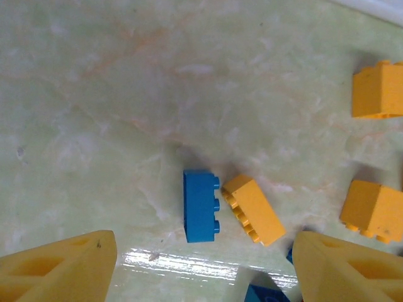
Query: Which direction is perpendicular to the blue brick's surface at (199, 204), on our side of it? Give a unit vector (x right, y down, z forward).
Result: (0.07, 0.02, -1.00)
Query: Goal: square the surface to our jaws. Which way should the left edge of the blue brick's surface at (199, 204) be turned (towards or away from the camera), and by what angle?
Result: Turn it away from the camera by 5 degrees.
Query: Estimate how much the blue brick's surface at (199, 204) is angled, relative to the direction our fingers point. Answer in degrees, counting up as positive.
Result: 28
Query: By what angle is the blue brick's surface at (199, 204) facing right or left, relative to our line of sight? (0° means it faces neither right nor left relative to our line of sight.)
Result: Right by 4 degrees.
